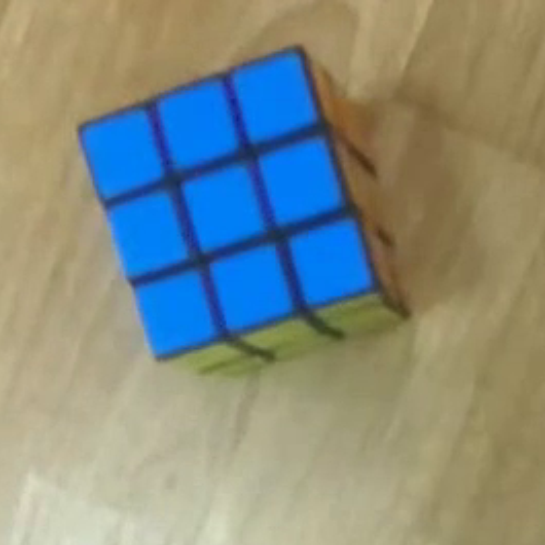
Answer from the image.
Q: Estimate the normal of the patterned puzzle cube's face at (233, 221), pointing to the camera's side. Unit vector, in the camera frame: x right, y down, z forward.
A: x=-0.25, y=-0.10, z=-0.96
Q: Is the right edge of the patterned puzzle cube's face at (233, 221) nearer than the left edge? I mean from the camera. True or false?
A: True.
